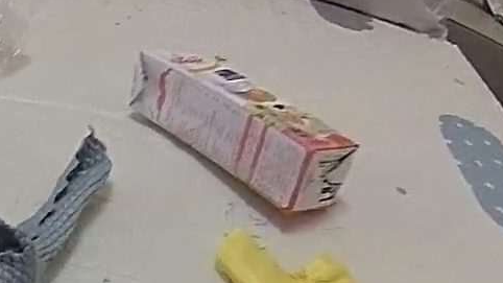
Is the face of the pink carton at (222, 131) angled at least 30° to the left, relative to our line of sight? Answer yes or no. Yes
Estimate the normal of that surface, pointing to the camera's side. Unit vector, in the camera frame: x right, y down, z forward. [-0.61, 0.07, -0.79]
